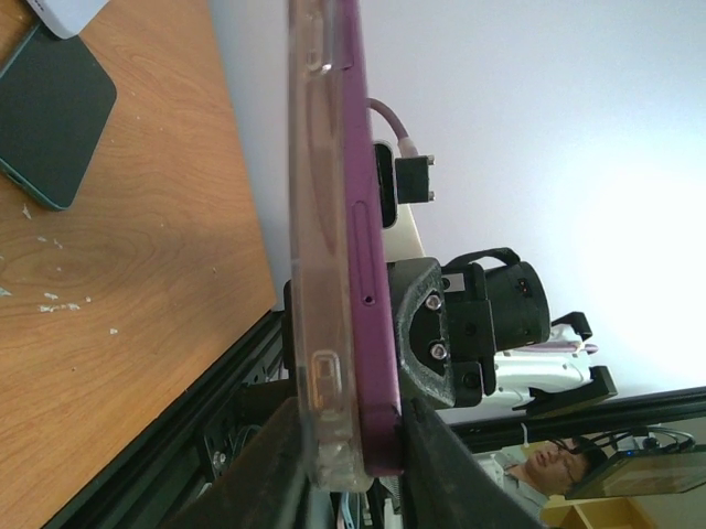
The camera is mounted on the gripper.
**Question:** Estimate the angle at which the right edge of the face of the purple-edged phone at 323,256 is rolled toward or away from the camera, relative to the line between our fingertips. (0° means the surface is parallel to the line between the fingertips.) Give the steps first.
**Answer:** Normal (right, down, forward): [0.01, -0.09, -1.00]
Line between the fingertips: [1.00, -0.01, -0.01]
Result: 1° away from the camera

